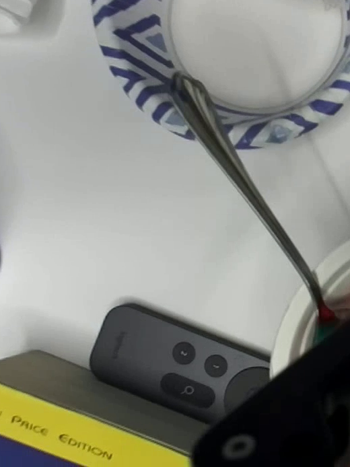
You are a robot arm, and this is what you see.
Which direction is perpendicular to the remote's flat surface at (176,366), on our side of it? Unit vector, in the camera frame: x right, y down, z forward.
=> [-0.42, 0.00, -0.91]
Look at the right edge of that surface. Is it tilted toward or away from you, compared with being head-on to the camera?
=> Toward.
